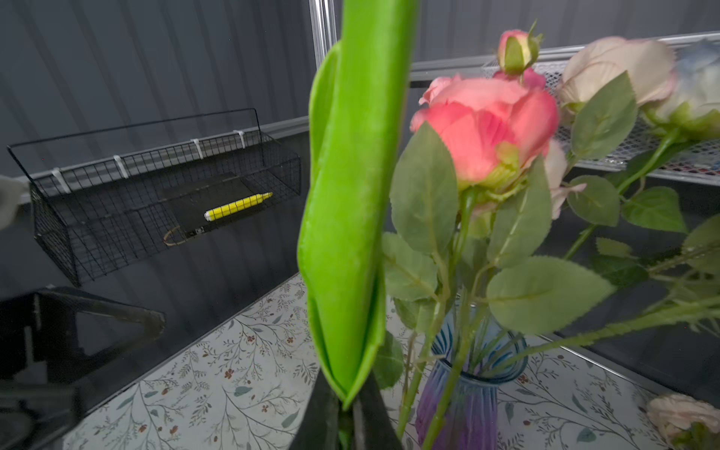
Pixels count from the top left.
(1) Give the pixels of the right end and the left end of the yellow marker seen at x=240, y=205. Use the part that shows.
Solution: x=272, y=193 and x=204, y=218
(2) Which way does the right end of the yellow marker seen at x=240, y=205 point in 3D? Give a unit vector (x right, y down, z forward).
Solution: x=0.68, y=-0.37, z=0.63
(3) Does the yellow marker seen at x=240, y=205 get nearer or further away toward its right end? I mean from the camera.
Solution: further away
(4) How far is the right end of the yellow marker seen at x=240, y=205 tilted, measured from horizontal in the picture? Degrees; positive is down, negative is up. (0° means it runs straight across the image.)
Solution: -20
